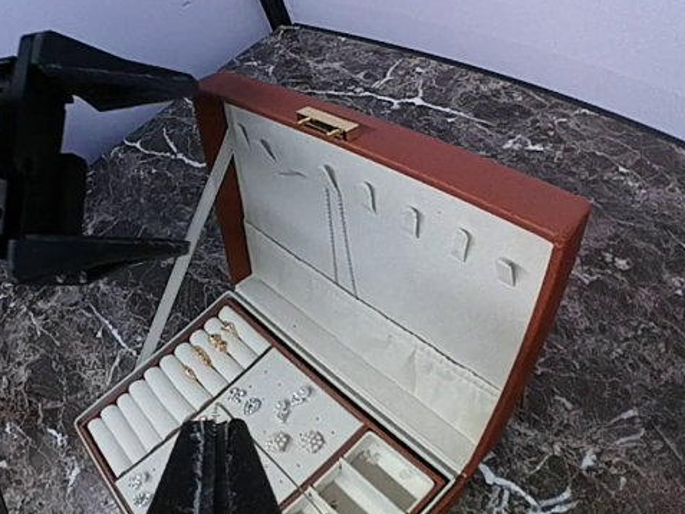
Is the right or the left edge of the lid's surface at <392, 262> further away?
left
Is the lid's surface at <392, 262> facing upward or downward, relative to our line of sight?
down
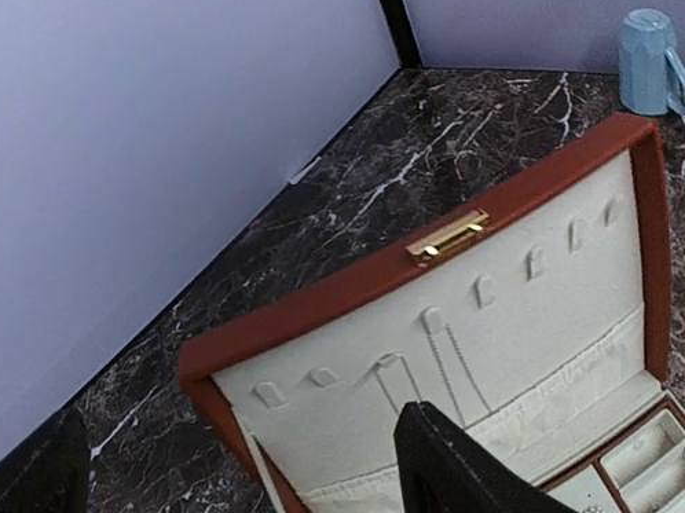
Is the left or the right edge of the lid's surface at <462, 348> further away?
right
